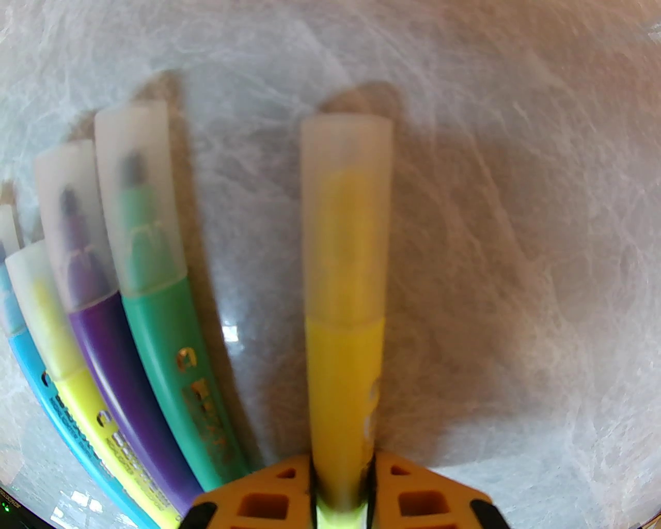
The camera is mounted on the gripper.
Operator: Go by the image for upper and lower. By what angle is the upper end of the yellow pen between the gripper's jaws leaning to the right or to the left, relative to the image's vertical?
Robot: 1° to the right.
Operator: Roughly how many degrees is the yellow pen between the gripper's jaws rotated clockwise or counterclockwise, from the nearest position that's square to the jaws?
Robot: 1° clockwise.
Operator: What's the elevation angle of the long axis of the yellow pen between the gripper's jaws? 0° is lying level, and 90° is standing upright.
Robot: 1°.
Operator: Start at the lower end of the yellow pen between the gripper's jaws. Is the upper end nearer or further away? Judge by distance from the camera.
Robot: Nearer.
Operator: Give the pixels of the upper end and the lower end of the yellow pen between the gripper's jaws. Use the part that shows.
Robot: [346, 114] and [340, 527]
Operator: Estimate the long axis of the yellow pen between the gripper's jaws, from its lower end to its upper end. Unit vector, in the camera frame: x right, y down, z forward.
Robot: x=0.00, y=-0.96, z=-0.29
